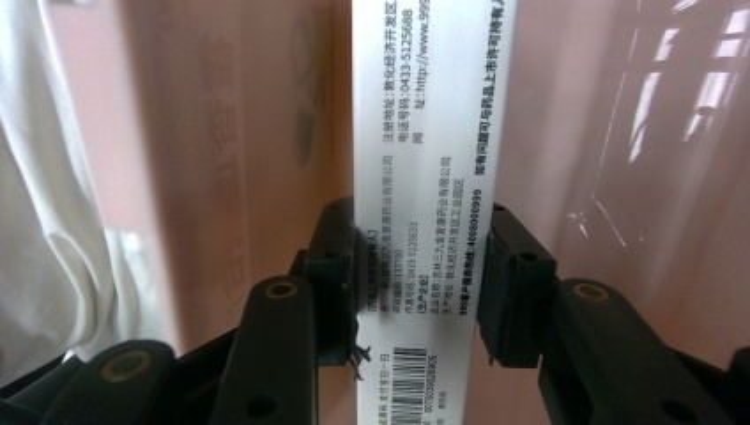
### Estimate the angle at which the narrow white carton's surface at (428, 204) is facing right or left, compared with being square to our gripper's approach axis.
2 deg left

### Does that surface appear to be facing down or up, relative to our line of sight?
down

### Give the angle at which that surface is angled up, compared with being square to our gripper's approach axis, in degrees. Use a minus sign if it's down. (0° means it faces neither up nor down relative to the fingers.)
-3

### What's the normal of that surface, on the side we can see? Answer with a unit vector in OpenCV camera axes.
x=-0.03, y=0.35, z=-0.94

